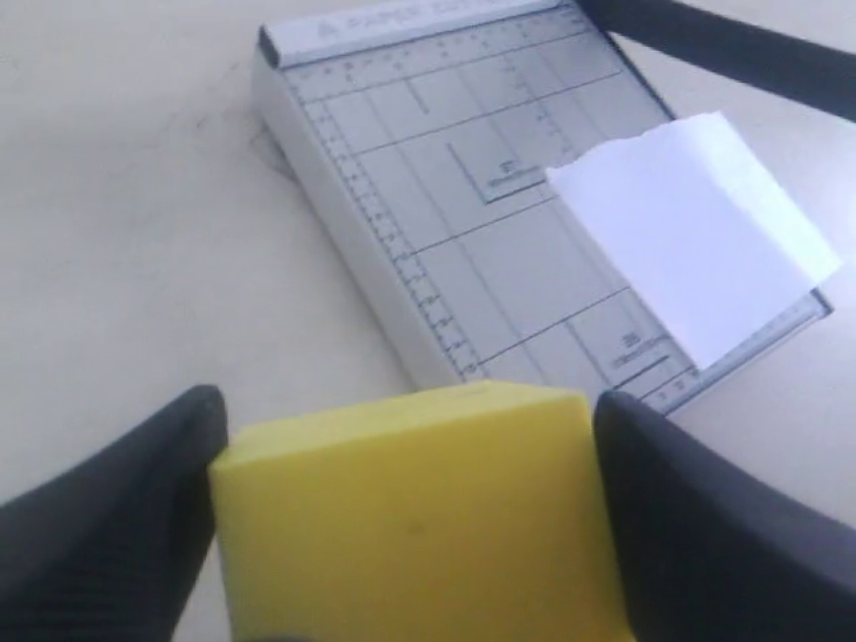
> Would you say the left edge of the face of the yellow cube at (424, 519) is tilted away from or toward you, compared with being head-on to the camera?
Toward me.
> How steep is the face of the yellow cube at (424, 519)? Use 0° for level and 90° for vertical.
16 degrees.
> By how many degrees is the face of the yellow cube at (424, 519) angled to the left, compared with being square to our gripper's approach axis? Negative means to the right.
-13
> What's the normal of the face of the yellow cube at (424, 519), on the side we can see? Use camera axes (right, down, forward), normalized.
[0.24, -0.16, -0.96]
